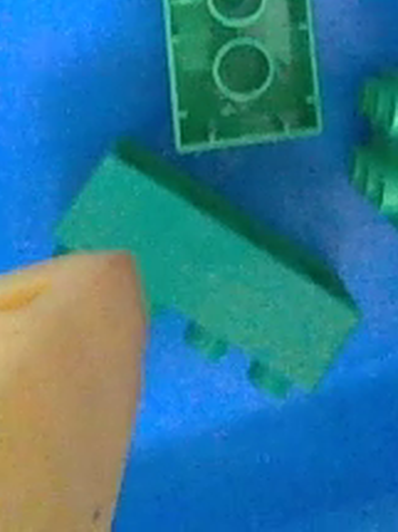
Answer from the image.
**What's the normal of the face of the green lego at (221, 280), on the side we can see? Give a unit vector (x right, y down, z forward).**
[0.01, 0.22, -0.98]

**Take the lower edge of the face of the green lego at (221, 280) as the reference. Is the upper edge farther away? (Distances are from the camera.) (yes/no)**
No.

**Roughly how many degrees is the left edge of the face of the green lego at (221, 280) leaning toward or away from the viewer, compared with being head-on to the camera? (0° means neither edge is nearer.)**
2° toward.

